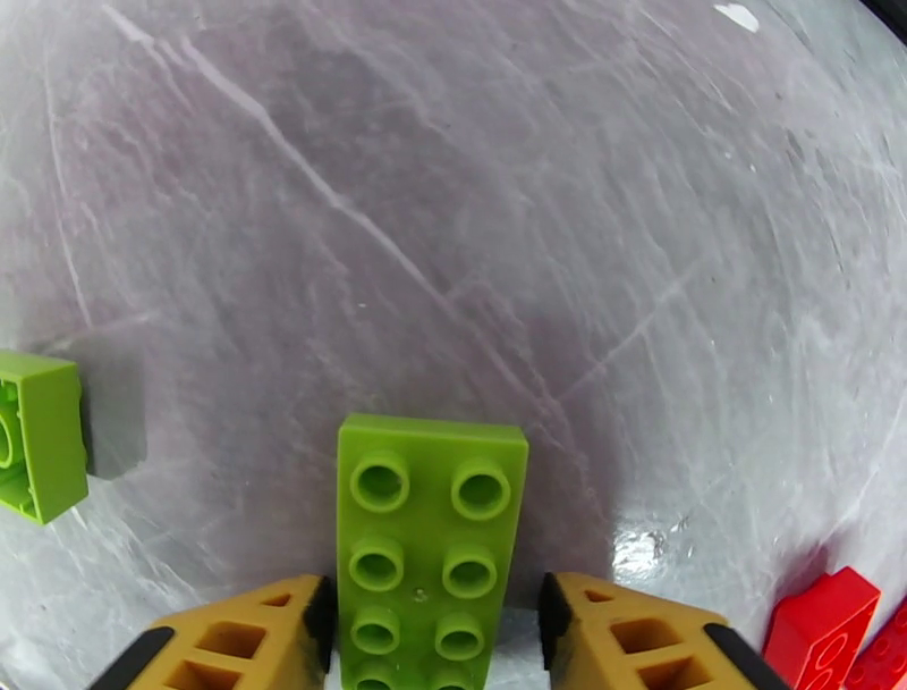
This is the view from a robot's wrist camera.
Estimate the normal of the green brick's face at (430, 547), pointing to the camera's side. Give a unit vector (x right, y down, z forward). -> (0.01, 0.08, -1.00)
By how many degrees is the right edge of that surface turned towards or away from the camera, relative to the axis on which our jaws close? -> 1° towards the camera.
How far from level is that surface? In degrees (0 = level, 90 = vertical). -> 2°.
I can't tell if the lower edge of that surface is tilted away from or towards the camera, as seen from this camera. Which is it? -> Away from the camera.
